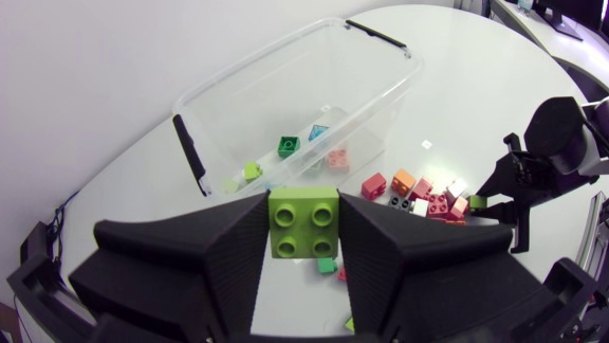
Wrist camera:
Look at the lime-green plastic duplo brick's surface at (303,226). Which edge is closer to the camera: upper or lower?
Upper
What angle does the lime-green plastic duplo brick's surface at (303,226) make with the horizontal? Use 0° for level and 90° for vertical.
42 degrees
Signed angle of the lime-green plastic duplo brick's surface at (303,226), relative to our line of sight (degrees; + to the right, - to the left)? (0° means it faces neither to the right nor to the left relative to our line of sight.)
0
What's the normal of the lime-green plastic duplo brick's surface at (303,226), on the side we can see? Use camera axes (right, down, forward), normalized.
x=0.00, y=0.21, z=-0.98
